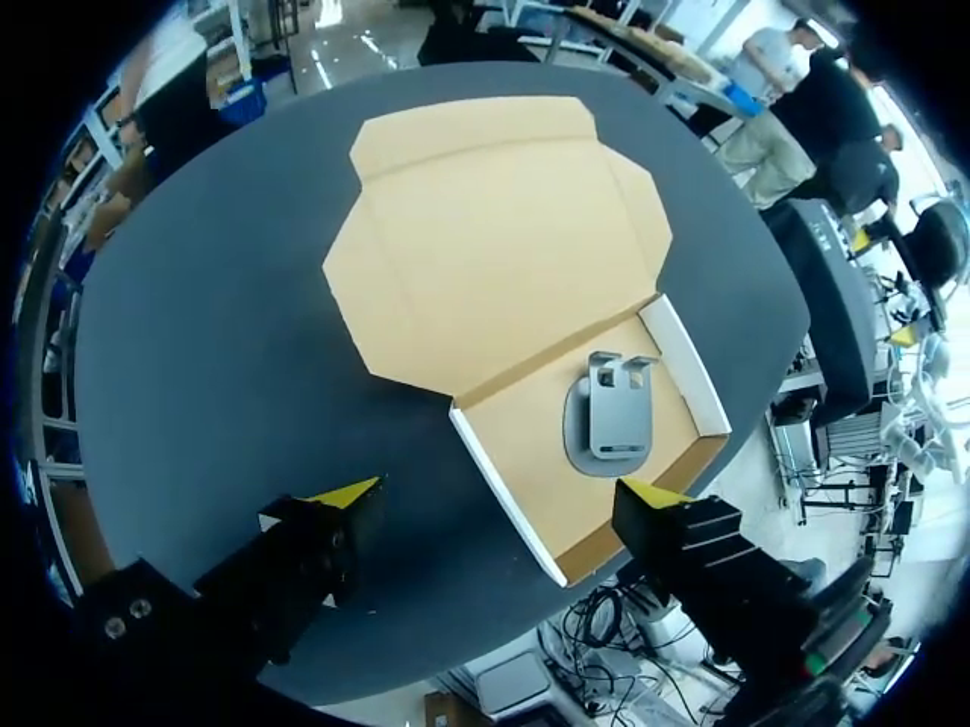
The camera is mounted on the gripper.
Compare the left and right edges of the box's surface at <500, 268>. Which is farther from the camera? Right
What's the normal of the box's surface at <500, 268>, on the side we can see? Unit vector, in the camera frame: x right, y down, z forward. x=0.39, y=0.13, z=-0.91
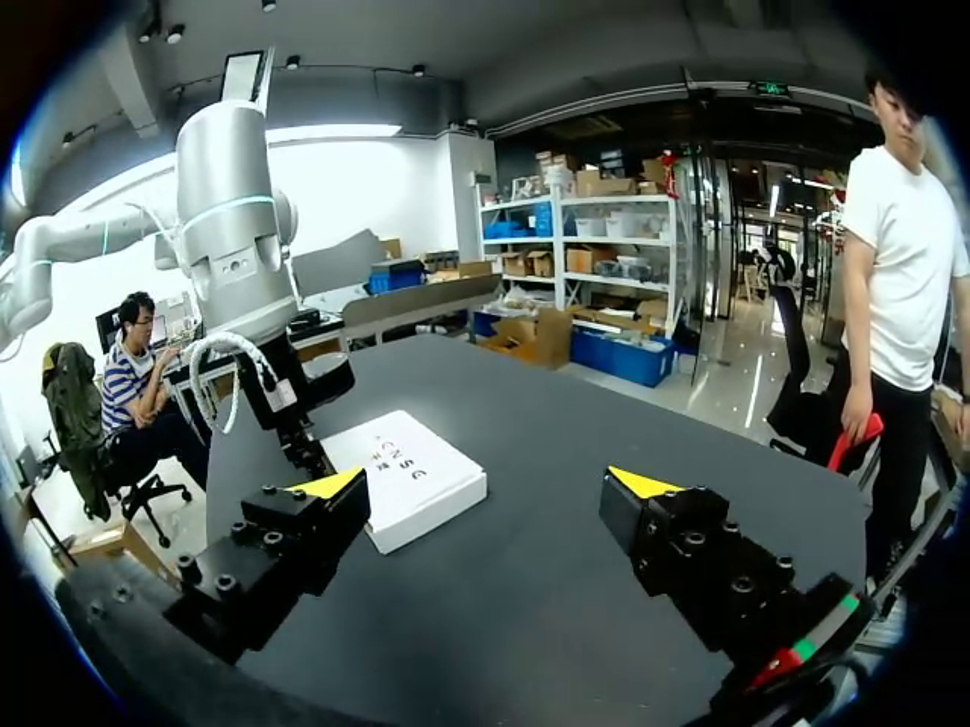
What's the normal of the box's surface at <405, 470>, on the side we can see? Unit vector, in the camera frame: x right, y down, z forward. x=-0.07, y=-0.93, z=-0.37
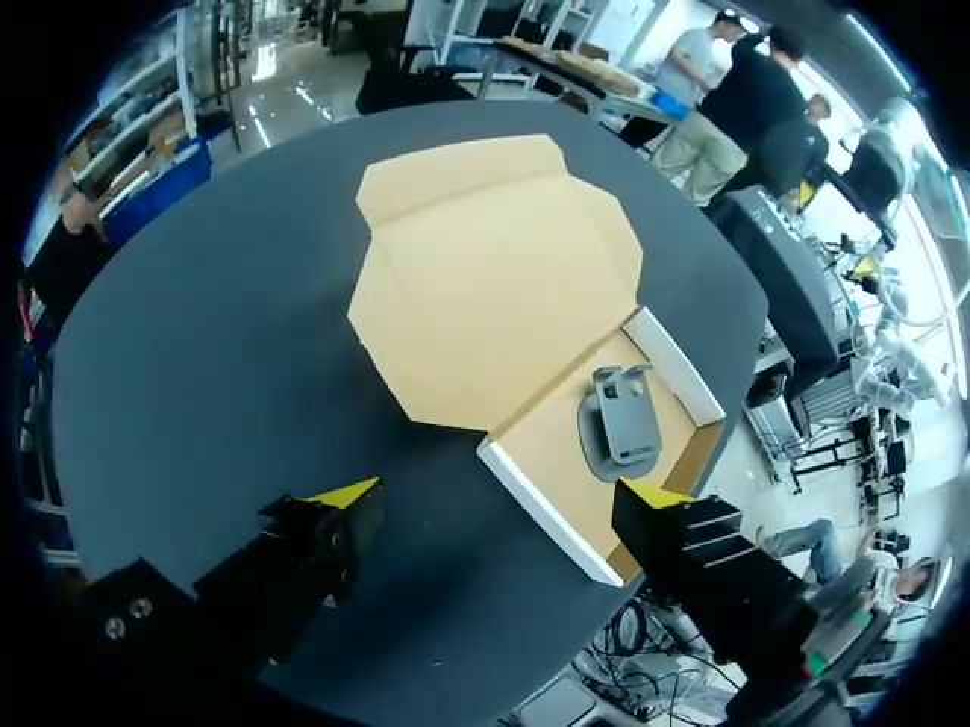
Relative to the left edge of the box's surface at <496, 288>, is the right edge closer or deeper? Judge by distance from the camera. Deeper
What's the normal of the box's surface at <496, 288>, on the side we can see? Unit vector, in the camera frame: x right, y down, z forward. x=0.50, y=-0.06, z=-0.86
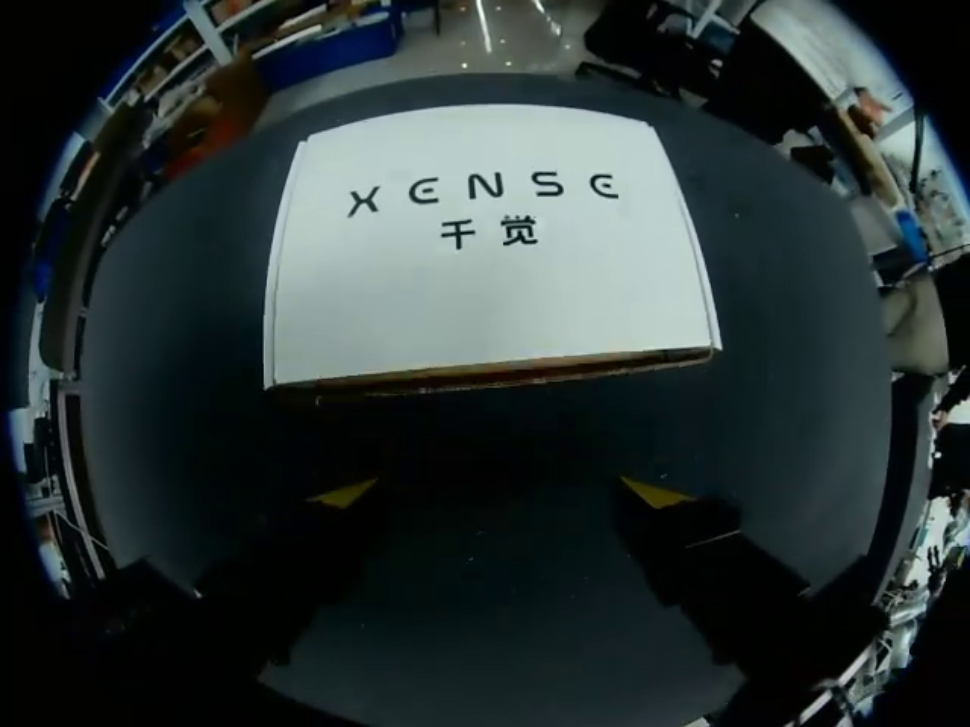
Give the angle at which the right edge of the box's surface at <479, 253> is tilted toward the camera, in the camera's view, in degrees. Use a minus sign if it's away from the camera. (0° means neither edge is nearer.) 0
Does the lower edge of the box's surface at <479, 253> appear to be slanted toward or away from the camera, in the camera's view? Toward
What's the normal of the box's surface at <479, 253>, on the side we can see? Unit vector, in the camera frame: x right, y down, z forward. x=0.01, y=-0.11, z=-0.99
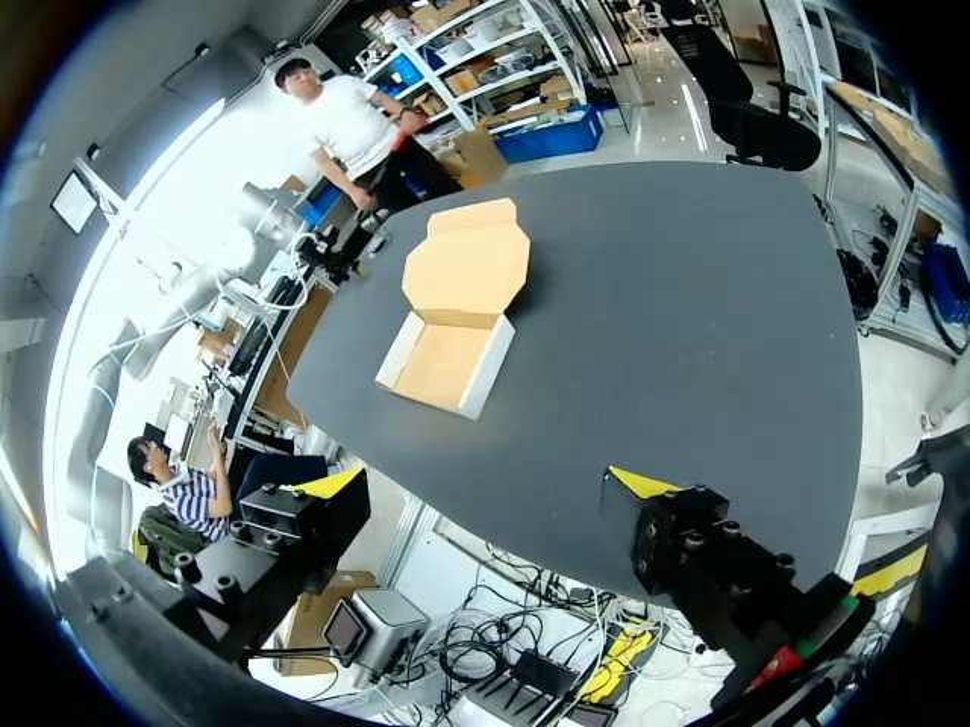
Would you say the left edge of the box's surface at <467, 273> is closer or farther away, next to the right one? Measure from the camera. Farther away
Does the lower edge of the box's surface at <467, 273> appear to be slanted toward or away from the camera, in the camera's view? Toward
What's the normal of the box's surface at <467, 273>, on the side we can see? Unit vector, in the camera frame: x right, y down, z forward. x=-0.59, y=-0.07, z=-0.80
